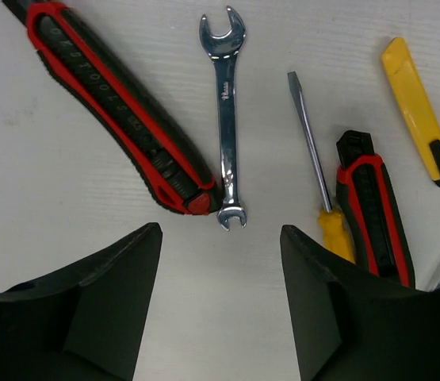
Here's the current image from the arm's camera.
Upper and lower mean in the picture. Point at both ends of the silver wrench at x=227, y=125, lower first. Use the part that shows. x=232, y=229 and x=220, y=6
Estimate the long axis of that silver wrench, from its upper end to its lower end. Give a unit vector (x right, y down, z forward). [0.06, 0.90, 0.43]
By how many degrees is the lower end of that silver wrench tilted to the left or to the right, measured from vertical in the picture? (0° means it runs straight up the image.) To the right by 3°.
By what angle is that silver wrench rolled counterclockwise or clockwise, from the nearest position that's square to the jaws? Counterclockwise by 3°.
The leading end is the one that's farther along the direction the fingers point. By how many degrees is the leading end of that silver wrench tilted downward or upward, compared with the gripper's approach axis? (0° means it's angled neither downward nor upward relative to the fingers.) Upward by 66°.
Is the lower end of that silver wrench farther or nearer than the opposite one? Farther.
